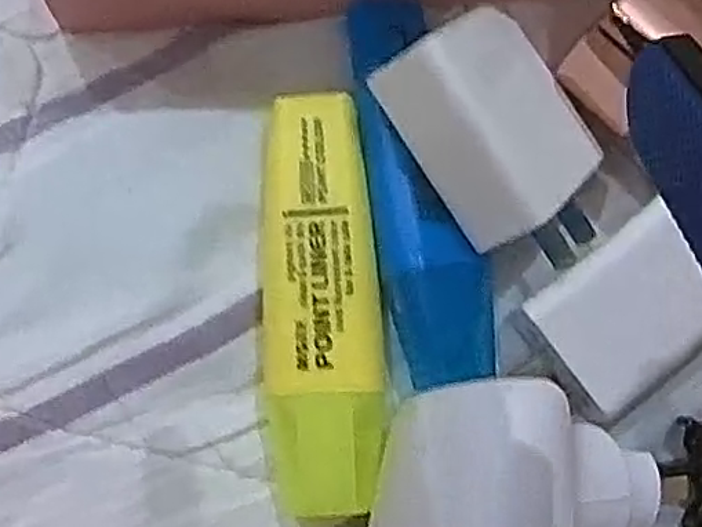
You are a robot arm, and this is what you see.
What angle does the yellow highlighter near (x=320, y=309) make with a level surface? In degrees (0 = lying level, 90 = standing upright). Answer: 2°.
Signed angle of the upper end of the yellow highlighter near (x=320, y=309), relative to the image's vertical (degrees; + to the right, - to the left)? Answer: -4
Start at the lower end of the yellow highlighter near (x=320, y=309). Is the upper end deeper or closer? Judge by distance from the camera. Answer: Deeper.
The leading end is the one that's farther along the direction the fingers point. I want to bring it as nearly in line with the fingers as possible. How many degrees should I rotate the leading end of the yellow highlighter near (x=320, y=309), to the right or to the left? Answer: Turn it 2° right.
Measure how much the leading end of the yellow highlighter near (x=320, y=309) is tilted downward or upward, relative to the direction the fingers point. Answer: 32° up.
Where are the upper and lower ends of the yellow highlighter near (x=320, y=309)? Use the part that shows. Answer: (x=306, y=93) and (x=332, y=520)
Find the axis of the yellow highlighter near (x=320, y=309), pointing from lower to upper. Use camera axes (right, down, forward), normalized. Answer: (-0.08, -0.98, 0.19)
